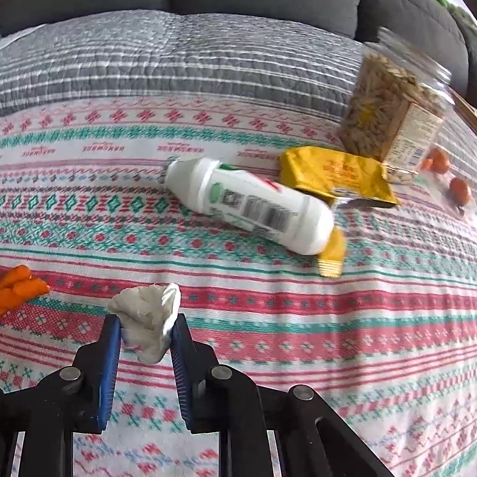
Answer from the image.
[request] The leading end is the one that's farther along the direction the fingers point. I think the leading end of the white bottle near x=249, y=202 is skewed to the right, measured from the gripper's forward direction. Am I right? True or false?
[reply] False
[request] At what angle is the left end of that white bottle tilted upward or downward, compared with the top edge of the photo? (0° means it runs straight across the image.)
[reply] Upward by 23 degrees
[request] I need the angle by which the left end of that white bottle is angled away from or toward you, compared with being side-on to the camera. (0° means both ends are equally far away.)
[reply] Away from me by 4 degrees
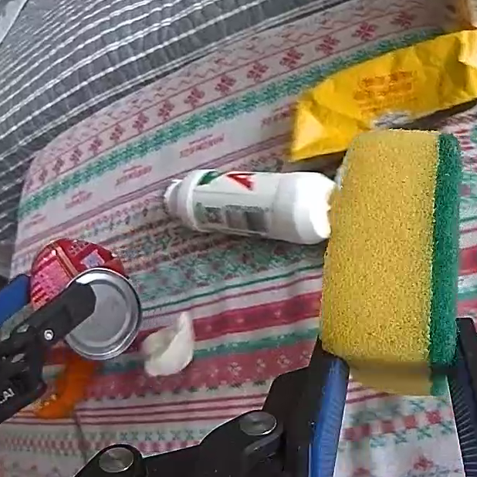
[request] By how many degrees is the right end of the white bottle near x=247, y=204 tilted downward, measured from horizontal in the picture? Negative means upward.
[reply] 4
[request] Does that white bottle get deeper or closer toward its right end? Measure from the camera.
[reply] Closer
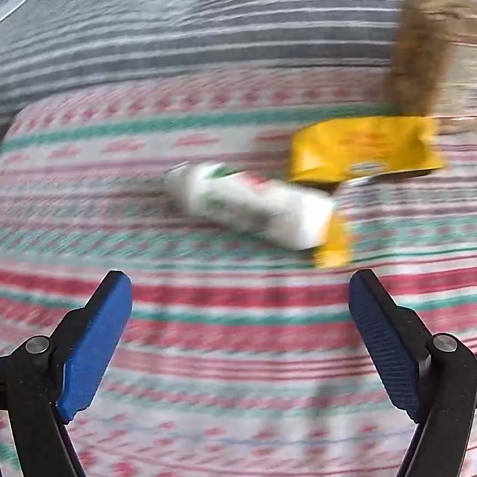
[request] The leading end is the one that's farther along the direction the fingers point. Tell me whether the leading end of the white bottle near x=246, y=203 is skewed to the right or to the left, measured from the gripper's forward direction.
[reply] To the left
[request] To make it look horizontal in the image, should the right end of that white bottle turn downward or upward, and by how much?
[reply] Turn it upward by 17 degrees
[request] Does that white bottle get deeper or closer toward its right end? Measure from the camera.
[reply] Closer
